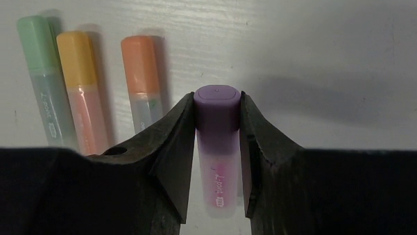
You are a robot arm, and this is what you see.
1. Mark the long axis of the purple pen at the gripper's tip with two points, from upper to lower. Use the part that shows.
(217, 85) and (219, 217)
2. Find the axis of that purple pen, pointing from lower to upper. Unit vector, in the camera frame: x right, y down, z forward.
[-0.03, -0.74, -0.67]
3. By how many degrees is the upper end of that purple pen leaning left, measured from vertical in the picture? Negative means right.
1
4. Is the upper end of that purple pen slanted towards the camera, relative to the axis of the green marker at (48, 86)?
Yes
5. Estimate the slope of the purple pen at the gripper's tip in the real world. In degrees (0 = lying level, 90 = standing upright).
22°
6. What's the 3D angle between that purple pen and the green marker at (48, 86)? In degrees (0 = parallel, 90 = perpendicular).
22°
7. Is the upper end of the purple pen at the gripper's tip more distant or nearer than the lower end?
Nearer
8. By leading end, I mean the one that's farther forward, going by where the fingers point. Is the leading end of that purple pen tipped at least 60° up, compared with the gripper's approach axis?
Yes
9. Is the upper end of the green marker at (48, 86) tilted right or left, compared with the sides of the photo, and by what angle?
13° left
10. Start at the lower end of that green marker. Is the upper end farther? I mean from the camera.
No
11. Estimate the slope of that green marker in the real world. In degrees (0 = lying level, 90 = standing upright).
2°
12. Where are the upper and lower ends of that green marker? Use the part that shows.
(32, 16) and (64, 154)
